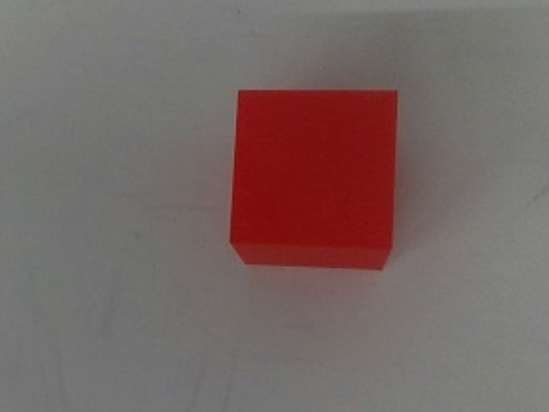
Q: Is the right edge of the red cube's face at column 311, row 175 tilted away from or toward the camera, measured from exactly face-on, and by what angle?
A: 2 degrees toward
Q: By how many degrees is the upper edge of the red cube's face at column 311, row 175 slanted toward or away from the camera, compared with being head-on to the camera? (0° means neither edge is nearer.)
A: 14 degrees away
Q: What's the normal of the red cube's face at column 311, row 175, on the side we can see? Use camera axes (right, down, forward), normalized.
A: (-0.08, -0.21, -0.98)
